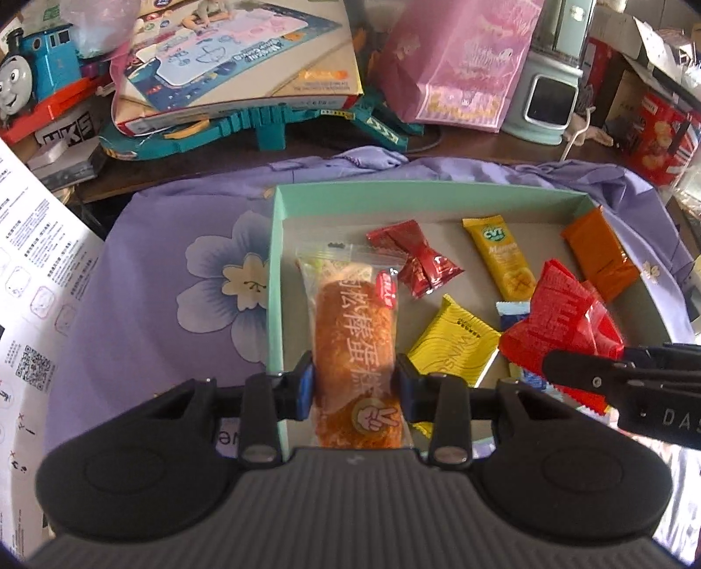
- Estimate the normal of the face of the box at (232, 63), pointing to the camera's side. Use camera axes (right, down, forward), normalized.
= (0.24, 0.10, -0.97)
